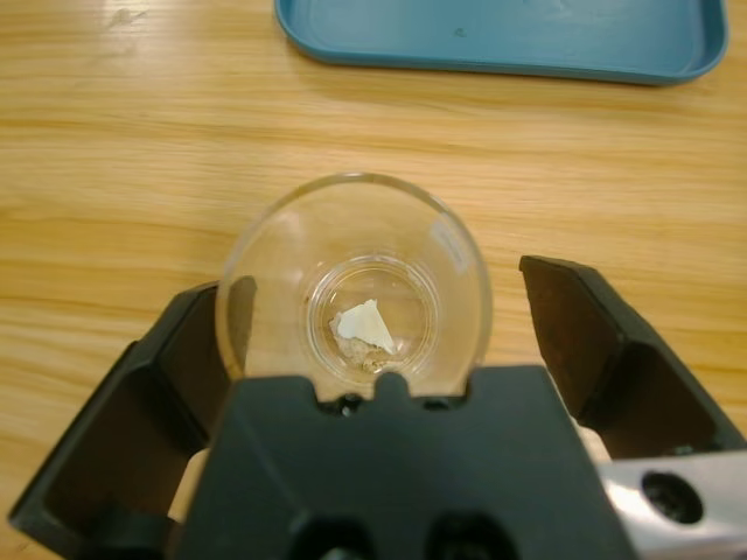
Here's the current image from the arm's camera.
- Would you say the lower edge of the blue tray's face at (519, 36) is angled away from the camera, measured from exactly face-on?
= No
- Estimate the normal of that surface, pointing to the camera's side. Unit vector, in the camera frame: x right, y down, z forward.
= [-0.06, -0.19, -0.98]
